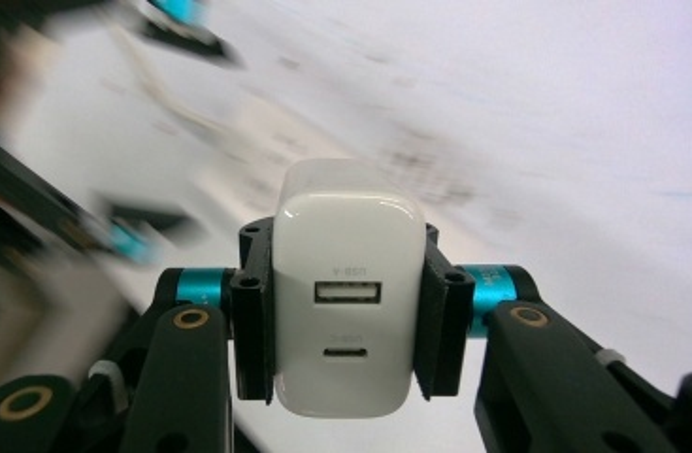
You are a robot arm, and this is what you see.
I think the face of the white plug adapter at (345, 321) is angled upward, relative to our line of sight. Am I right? No.
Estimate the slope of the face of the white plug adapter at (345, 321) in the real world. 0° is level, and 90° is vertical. 31 deg.
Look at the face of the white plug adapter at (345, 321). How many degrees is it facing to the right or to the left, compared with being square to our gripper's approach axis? To the left by 1 deg.
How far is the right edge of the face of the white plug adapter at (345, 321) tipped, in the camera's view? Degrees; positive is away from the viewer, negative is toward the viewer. 7
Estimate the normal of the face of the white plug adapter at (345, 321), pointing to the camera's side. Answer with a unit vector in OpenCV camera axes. (0.11, 0.25, -0.96)
